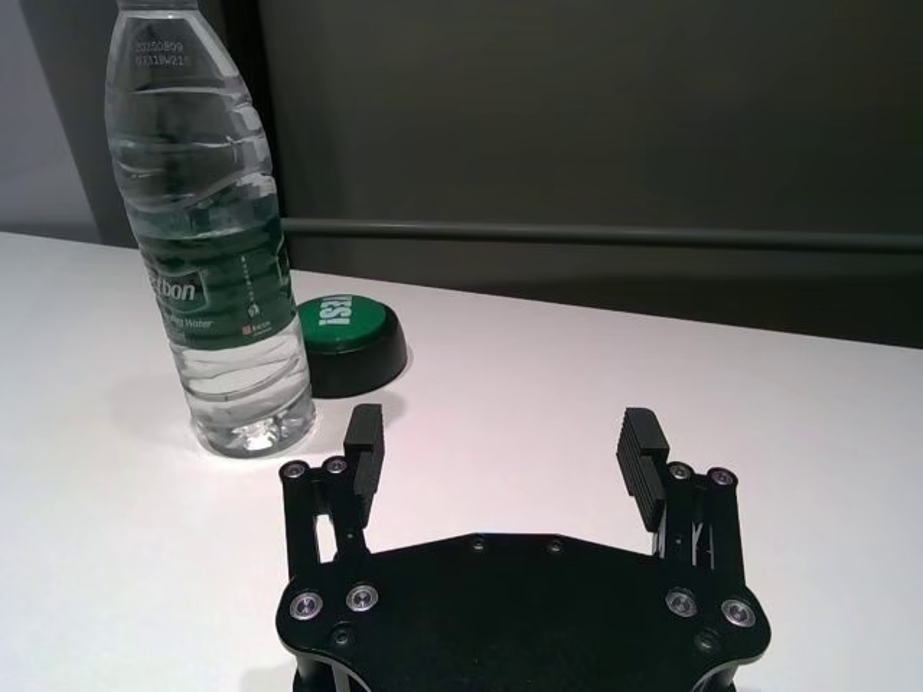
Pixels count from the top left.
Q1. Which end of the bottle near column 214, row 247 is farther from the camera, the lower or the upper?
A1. lower

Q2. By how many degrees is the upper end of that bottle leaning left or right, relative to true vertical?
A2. 0°

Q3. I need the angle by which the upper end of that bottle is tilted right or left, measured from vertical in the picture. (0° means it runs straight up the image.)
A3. 13° left

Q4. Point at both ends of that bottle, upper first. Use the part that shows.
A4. column 157, row 0 and column 261, row 454

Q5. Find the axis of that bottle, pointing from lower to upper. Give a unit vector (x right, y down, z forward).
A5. (-0.01, -0.88, -0.47)

